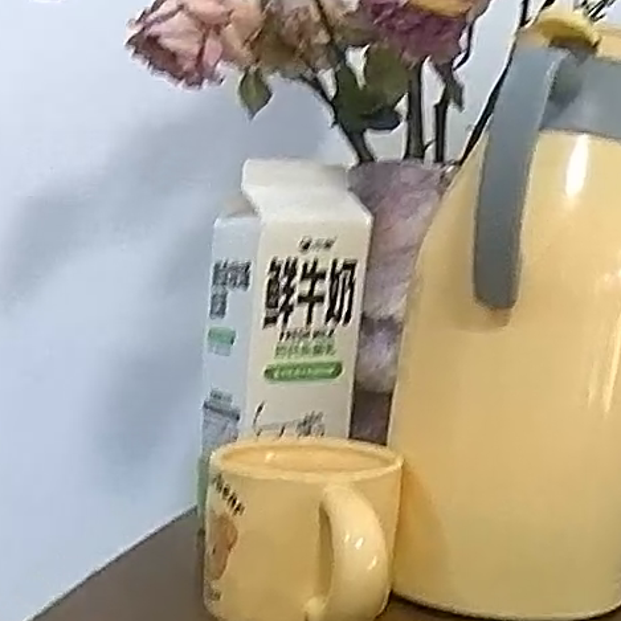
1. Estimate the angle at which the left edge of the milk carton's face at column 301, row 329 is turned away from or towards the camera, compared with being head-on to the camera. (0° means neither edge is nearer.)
Towards the camera by 27 degrees
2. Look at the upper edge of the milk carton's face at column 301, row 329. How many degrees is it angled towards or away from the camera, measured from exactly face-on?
Towards the camera by 5 degrees
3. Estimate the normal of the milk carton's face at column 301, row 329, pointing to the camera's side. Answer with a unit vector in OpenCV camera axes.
x=0.46, y=0.06, z=-0.89
